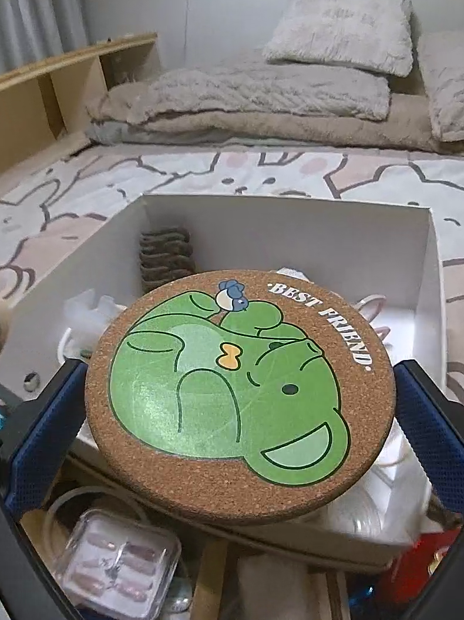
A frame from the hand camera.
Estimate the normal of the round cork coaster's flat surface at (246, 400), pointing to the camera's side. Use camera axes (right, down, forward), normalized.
[-0.03, -0.69, -0.72]

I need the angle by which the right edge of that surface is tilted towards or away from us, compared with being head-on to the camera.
0°

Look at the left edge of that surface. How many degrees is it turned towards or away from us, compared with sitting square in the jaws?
1° away

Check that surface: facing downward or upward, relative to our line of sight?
up

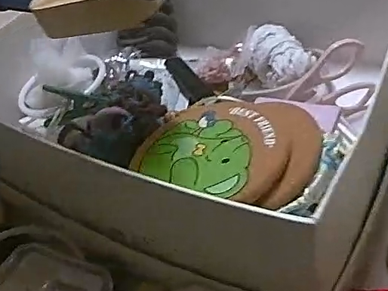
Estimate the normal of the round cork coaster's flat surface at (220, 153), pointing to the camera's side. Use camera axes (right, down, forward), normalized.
[-0.33, -0.72, -0.61]

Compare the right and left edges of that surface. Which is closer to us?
right

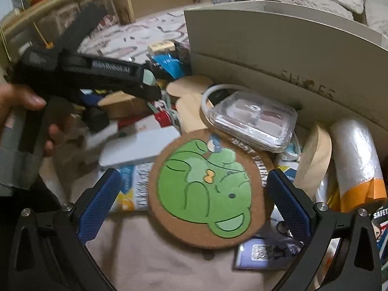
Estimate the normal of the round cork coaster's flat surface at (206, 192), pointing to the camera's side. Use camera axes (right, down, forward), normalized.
[-0.08, -0.53, -0.84]

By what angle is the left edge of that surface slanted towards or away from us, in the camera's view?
1° away

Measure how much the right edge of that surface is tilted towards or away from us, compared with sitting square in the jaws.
4° towards

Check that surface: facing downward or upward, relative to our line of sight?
up

